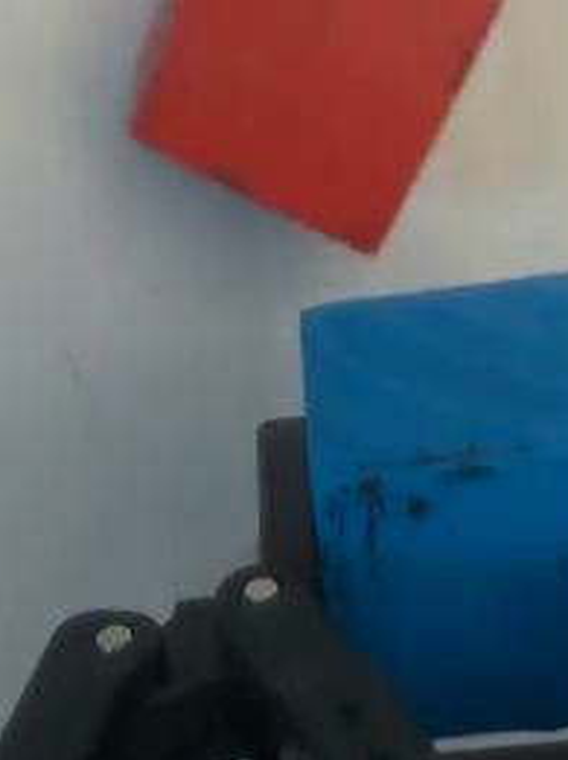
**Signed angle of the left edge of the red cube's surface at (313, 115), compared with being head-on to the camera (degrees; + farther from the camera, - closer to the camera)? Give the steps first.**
Normal (right, down, forward): x=0.00, y=0.47, z=-0.88
Result: -1

